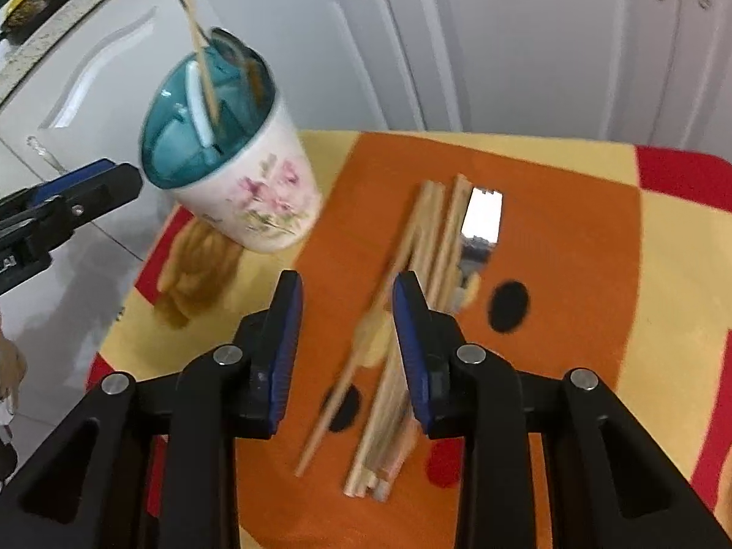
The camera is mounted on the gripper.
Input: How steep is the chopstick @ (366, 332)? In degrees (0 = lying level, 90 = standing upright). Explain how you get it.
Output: Ends: upper (429, 182); lower (295, 475)
Axis, lower to upper (right, down, forward): (0.40, -0.88, 0.26)
Up: (-0.29, -0.40, -0.87)
Result: 1°
